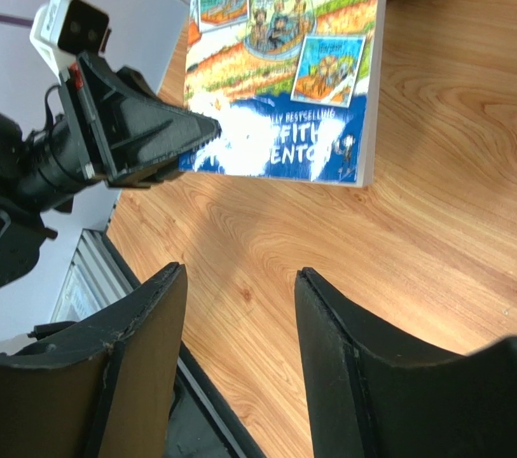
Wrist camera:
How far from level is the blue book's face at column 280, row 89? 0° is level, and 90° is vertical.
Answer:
17 degrees
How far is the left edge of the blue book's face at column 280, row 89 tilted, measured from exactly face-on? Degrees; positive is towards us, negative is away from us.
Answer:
-26
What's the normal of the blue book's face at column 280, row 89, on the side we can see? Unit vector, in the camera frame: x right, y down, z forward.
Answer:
(-0.46, 0.00, -0.89)
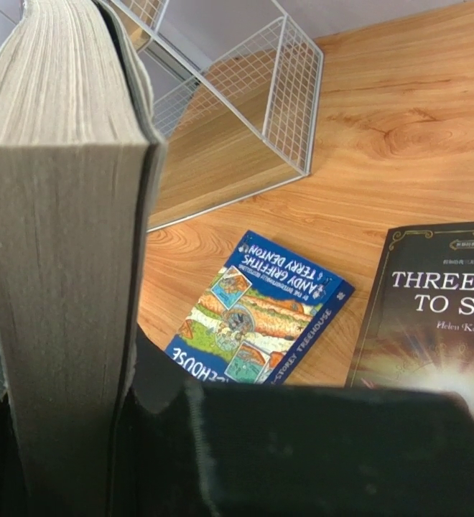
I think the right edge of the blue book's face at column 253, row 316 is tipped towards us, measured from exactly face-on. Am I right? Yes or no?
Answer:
Yes
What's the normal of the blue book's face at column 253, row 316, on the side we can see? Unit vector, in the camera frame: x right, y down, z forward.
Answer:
(-0.60, -0.42, -0.69)
